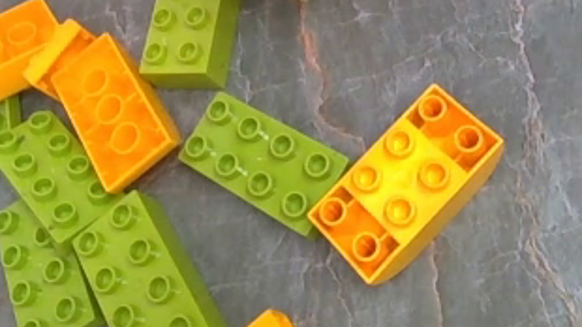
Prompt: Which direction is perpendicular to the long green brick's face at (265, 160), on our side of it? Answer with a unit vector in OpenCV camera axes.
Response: [-0.35, -0.28, -0.89]

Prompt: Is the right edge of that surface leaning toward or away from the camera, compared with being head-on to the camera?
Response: toward

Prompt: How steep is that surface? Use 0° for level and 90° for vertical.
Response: 1°

